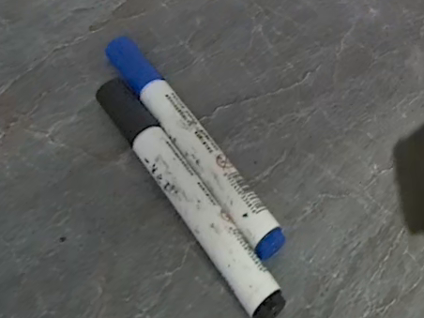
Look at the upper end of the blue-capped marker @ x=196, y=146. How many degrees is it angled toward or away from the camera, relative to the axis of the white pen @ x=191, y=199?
Away from the camera by 1°.
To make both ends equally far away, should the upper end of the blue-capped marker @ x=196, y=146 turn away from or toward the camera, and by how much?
Turn it toward the camera by 30°.
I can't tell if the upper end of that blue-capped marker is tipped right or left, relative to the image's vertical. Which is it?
Left.
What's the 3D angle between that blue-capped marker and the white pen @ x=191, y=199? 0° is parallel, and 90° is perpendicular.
1°.
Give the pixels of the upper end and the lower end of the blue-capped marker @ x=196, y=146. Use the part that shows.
x=114, y=39 and x=277, y=251
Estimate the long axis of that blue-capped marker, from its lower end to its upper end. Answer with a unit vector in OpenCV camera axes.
(-0.56, -0.69, 0.46)
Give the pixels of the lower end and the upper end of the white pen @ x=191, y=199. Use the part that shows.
x=276, y=316 and x=106, y=83
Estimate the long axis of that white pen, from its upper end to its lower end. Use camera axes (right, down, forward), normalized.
(0.56, 0.70, -0.45)
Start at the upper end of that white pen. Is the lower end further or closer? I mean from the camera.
Closer.
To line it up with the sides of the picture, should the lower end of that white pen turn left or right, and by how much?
Turn it left by 36°.
